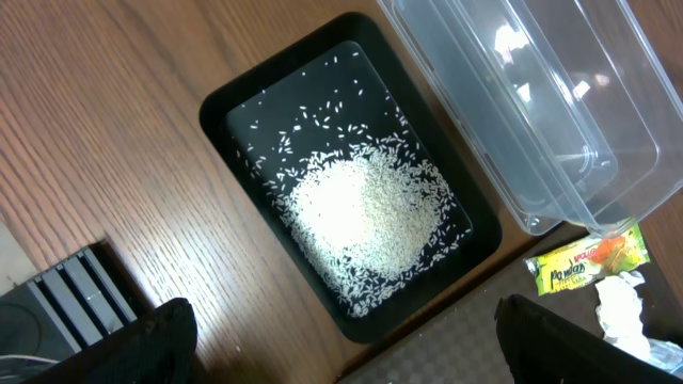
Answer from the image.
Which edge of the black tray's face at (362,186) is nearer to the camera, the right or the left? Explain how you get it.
Normal (right, down, forward): [0.14, 0.00, -0.99]
Result: Left
